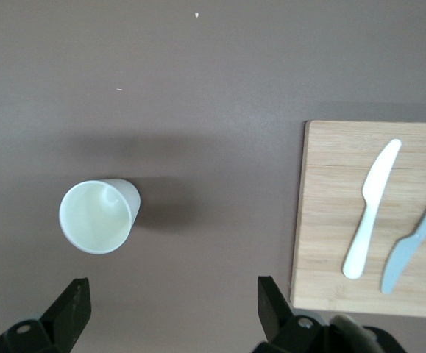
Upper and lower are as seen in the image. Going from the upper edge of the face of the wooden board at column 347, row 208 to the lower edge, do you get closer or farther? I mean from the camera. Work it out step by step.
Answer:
Normal (right, down, forward): (0.01, 0.15, -0.99)
Result: farther
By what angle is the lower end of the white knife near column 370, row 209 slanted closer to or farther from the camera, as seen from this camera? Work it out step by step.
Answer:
Ends: lower column 350, row 278; upper column 390, row 138
Axis, upper to lower (right, down, forward): (-0.19, 0.97, 0.13)
Result: 7 degrees farther from the camera
